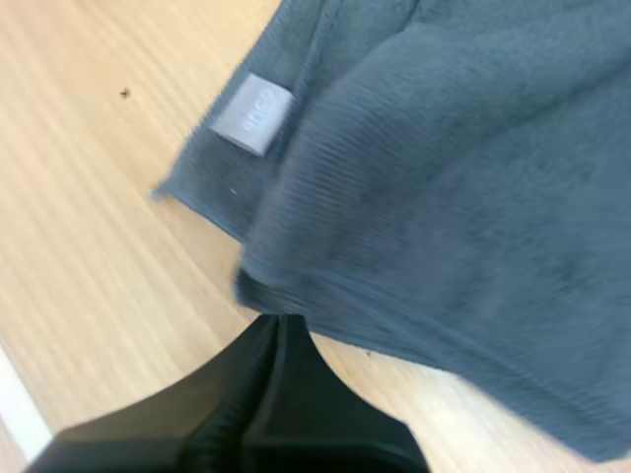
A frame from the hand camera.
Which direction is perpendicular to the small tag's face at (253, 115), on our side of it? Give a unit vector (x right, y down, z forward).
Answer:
(-0.07, -0.18, -0.98)
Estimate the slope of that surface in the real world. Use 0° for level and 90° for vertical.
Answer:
5°
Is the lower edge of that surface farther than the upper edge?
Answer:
No
